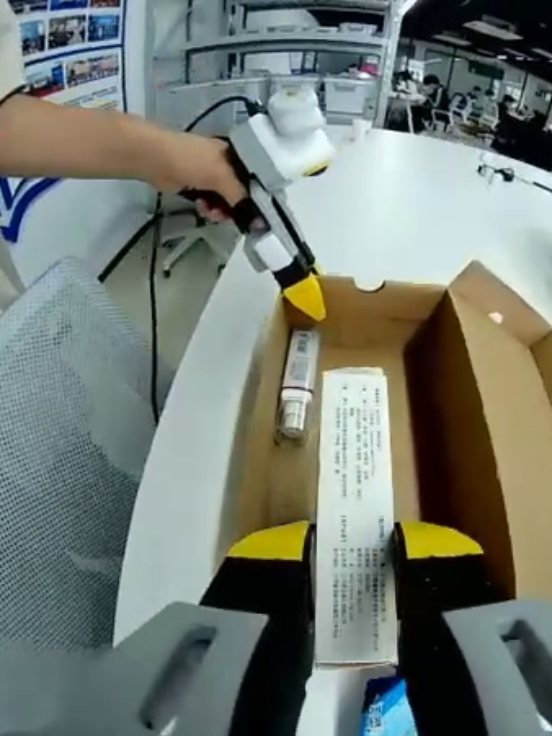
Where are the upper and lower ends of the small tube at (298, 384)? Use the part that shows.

(307, 329) and (289, 438)

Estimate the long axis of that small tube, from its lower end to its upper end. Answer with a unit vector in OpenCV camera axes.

(0.18, -0.82, 0.55)

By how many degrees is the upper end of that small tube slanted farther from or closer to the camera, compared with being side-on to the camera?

Farther by 32 deg

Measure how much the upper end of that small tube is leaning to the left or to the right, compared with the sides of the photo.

Right by 9 deg

